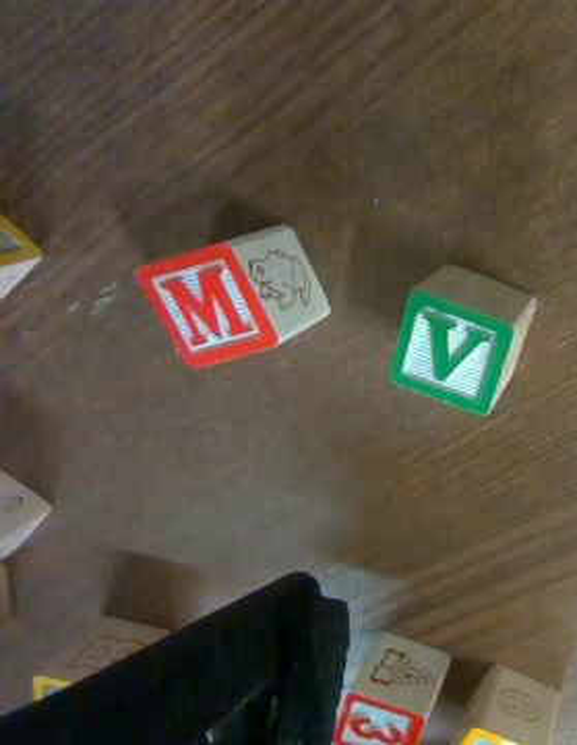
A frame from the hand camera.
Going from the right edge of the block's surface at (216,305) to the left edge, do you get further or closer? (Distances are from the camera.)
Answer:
Further.
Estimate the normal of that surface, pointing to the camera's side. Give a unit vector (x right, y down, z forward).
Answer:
[-0.47, 0.36, -0.81]
